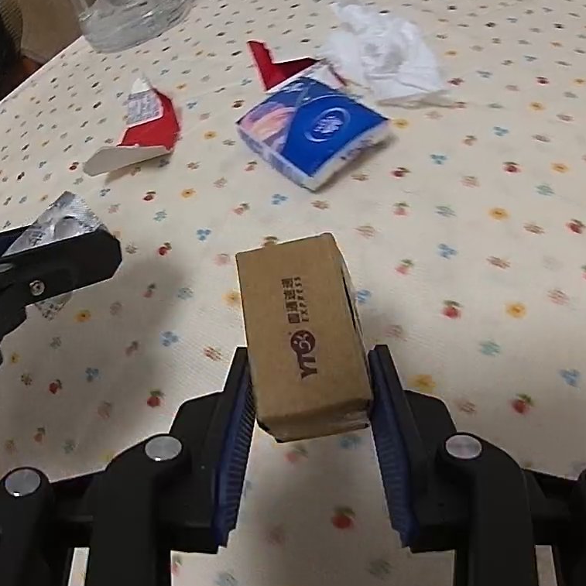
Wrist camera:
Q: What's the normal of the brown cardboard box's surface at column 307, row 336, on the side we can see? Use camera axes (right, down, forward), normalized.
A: x=-0.16, y=-0.44, z=-0.88
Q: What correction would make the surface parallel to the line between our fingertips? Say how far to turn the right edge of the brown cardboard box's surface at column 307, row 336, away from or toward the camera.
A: Turn it 8° away from the camera.
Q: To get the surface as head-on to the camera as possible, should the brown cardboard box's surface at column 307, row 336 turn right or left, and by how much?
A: Turn it 8° right.
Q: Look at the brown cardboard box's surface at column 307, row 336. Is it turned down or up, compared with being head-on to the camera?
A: Up.
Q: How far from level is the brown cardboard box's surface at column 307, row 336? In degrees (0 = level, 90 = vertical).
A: 8°.
